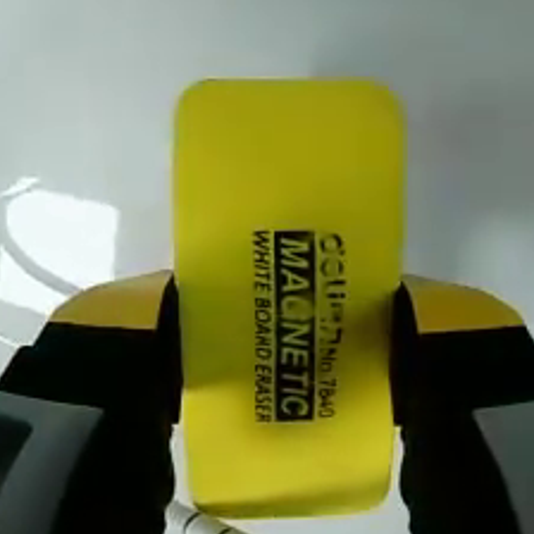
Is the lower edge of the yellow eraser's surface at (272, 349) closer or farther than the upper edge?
farther
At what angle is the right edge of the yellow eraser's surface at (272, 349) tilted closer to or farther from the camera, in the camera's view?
1 deg farther from the camera
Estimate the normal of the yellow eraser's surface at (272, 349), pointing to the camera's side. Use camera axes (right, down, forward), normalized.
(0.00, 0.28, -0.96)
